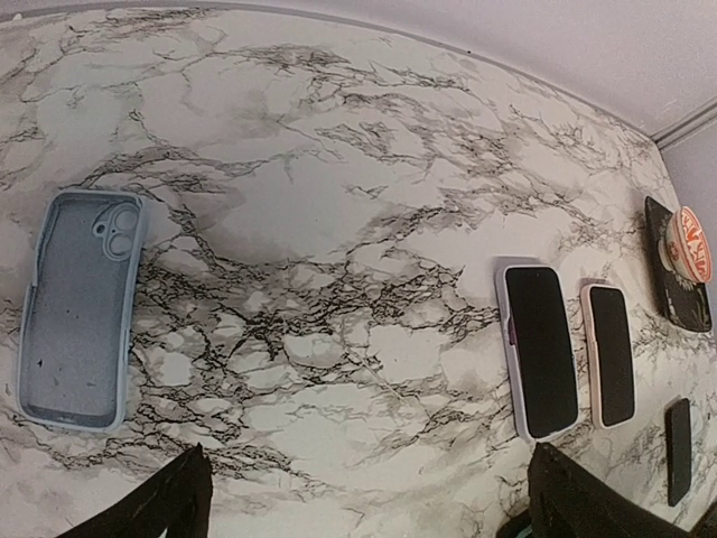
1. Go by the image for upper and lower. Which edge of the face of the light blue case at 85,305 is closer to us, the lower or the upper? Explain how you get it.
Normal (right, down, forward): x=0.32, y=-0.30, z=-0.90
Result: Lower.
